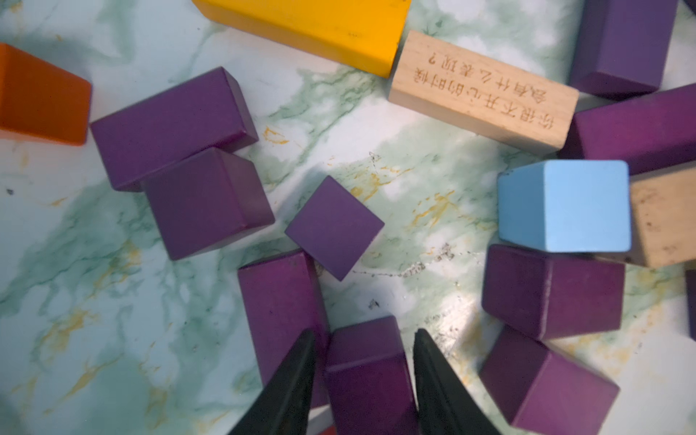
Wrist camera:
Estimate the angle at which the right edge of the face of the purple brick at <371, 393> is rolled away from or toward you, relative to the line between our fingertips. away from me by 1 degree
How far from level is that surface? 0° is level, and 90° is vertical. 5 degrees
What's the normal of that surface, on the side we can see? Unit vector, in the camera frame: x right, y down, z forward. (-0.03, -0.05, -1.00)
